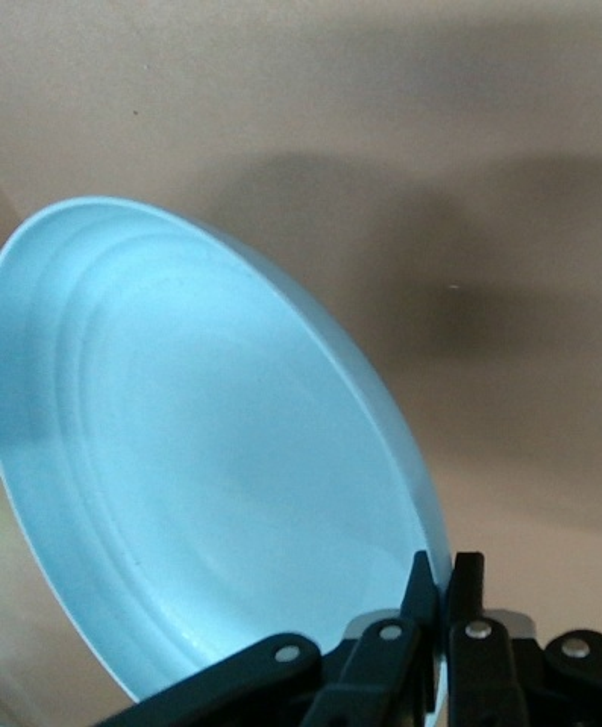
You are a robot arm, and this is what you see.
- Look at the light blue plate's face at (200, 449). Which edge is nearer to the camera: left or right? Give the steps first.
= Normal (right, down, forward): [-0.47, 0.43, -0.77]
Result: Right
